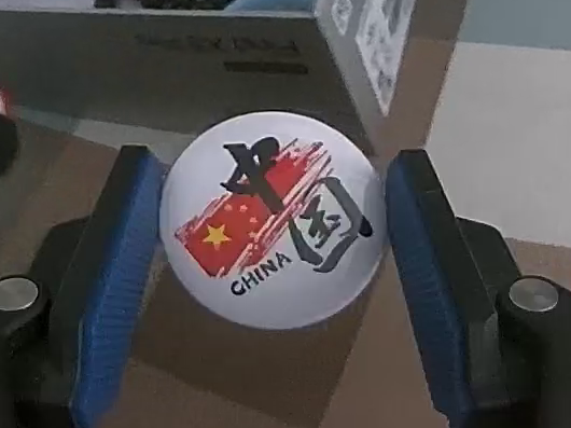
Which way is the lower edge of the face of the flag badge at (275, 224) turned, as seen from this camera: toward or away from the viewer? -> Toward the viewer.
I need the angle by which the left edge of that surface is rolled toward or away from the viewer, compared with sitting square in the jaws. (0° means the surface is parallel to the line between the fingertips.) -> 0°.
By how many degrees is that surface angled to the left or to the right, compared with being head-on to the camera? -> 0°.
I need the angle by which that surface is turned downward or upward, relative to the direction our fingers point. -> 44° upward.
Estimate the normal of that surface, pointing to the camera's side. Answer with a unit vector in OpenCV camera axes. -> [0.01, -0.18, -0.98]
